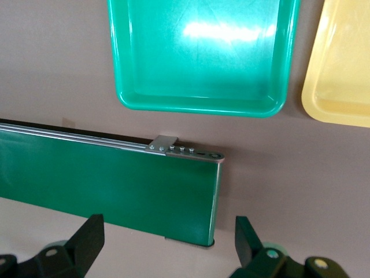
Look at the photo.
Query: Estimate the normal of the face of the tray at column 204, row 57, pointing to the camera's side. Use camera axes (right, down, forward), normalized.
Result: x=-0.26, y=0.33, z=-0.91
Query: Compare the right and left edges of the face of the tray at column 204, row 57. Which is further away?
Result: The left edge.
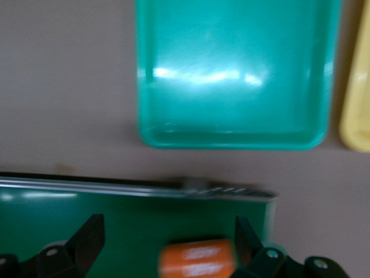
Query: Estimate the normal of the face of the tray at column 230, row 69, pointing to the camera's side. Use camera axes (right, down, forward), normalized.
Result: x=-0.04, y=0.17, z=-0.98
